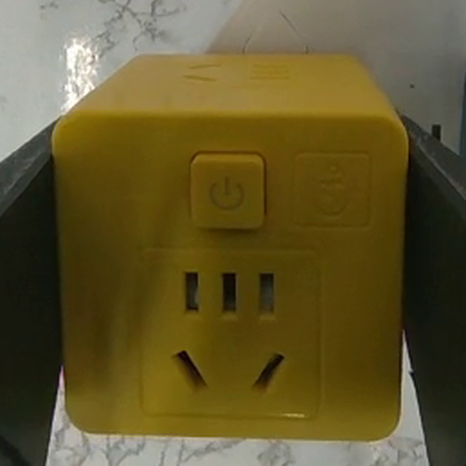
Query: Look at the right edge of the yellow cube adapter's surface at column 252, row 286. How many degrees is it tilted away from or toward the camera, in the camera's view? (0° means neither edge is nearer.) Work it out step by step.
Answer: Normal (right, down, forward): [-0.08, 0.27, -0.96]
Result: toward the camera by 3 deg
